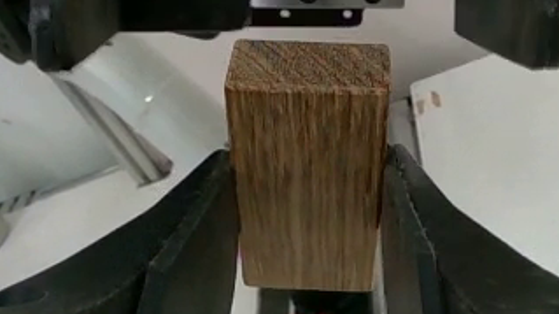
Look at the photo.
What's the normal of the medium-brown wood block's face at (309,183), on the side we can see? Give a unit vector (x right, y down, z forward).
(-0.06, 0.66, -0.75)
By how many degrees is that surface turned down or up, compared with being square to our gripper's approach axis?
16 degrees up
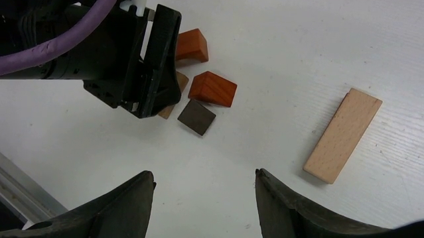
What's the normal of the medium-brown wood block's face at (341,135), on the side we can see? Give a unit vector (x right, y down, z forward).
(-0.32, -0.23, -0.92)
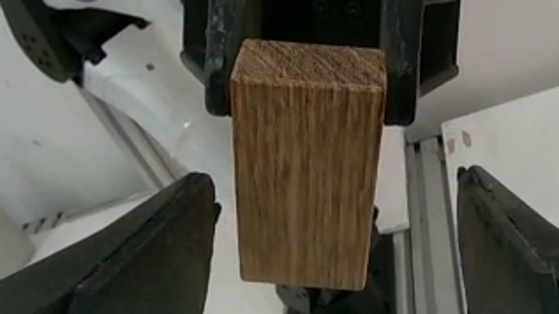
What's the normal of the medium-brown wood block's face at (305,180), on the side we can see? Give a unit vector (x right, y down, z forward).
(-0.18, 0.58, -0.79)
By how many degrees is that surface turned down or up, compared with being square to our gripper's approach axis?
19 degrees up
